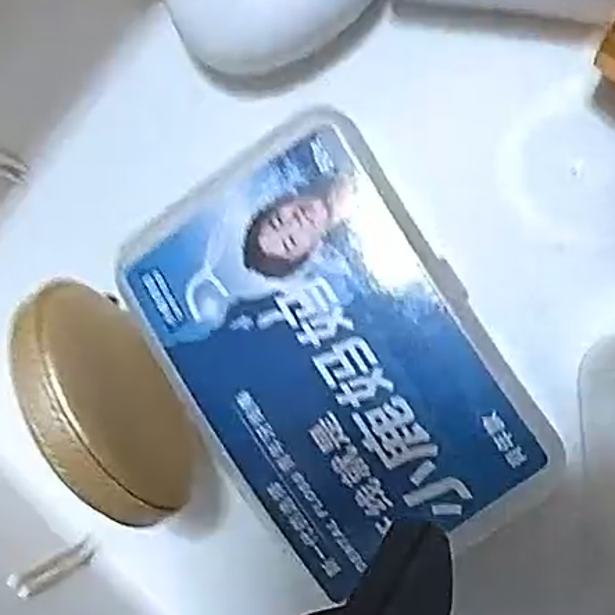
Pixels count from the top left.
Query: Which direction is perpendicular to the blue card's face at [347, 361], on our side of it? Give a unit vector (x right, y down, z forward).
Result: [-0.23, -0.04, -0.97]
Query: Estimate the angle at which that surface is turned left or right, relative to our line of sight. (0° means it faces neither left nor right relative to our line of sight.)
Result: left by 10°
